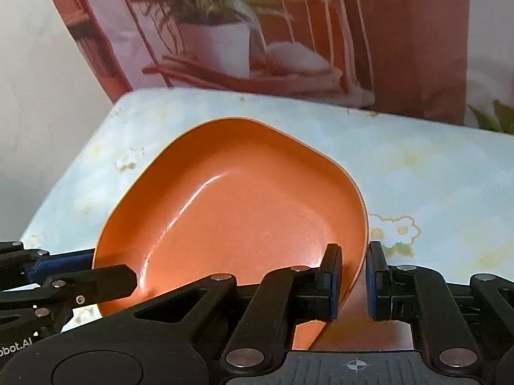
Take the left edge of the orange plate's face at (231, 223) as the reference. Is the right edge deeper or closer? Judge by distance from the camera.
Closer
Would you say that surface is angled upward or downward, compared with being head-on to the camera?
Up
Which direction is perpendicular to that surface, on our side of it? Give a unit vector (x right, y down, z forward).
[-0.41, -0.46, -0.79]
